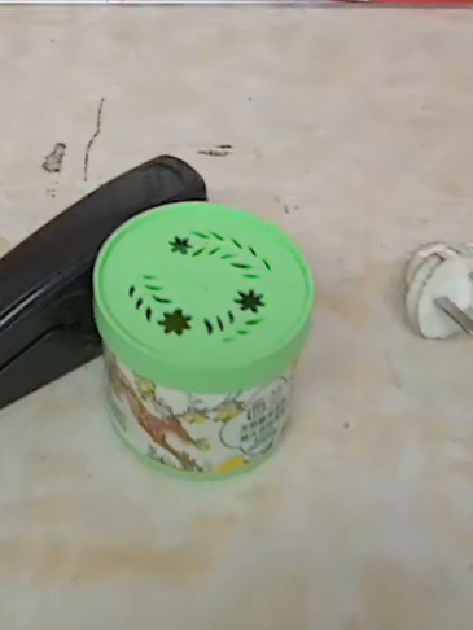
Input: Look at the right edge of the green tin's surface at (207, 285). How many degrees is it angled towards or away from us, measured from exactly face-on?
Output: away from us by 3 degrees
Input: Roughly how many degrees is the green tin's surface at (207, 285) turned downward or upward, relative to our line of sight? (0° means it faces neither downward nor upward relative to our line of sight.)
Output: upward by 45 degrees
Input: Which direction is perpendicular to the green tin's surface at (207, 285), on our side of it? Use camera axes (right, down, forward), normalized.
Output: x=0.06, y=-0.68, z=-0.73
